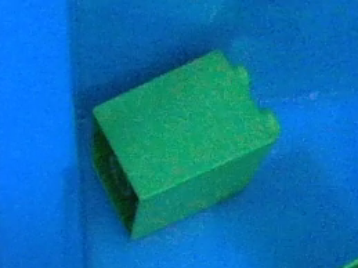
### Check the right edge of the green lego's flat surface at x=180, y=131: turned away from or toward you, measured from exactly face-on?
away

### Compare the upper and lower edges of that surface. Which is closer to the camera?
lower

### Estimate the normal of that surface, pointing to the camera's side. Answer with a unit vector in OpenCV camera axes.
[0.14, -0.51, -0.85]

